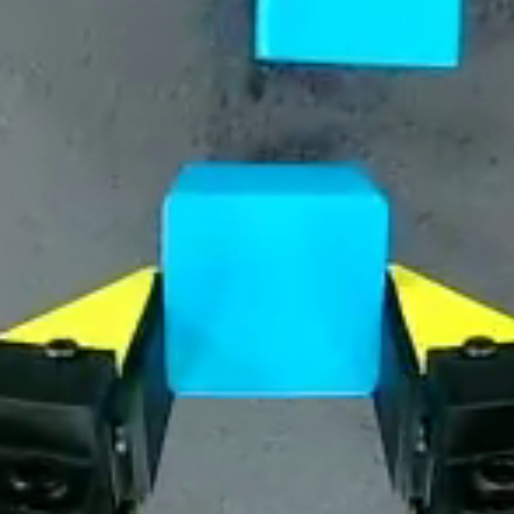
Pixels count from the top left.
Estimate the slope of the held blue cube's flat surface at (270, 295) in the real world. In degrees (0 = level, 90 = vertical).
4 degrees

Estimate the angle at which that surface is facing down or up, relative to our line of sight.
down by 21 degrees

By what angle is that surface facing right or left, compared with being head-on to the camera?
left by 2 degrees

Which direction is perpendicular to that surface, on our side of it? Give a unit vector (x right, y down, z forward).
x=-0.05, y=0.30, z=-0.95

